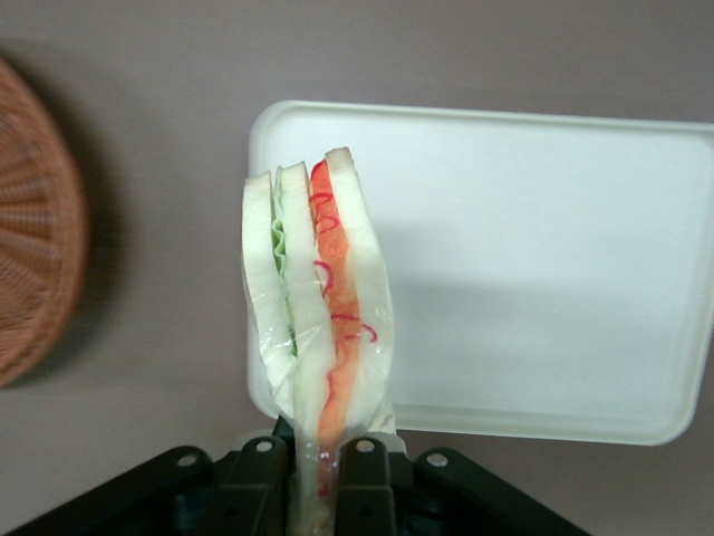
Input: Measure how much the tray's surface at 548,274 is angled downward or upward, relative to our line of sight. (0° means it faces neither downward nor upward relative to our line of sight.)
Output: 11 degrees down
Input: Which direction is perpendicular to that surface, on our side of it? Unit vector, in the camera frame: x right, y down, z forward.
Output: (-0.04, 0.17, -0.98)
